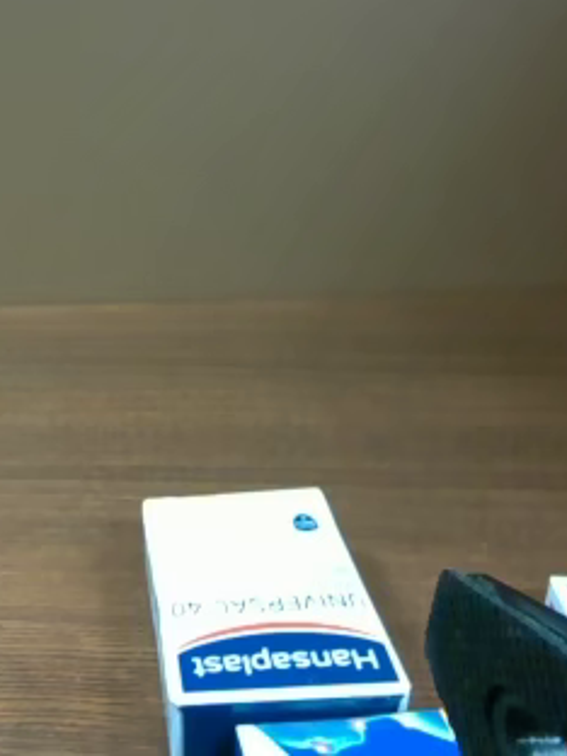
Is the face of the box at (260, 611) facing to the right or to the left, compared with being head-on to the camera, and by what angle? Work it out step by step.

Normal (right, down, forward): x=0.05, y=-0.86, z=-0.50
Result: 5 degrees right

